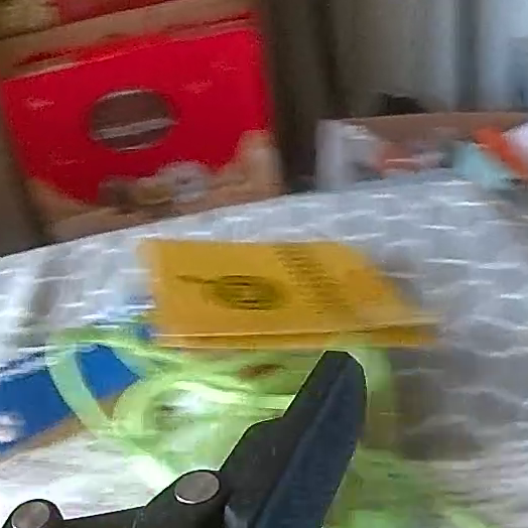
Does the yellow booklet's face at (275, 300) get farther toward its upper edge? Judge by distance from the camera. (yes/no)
yes

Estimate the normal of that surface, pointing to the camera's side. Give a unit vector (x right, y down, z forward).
[0.07, -0.92, -0.40]

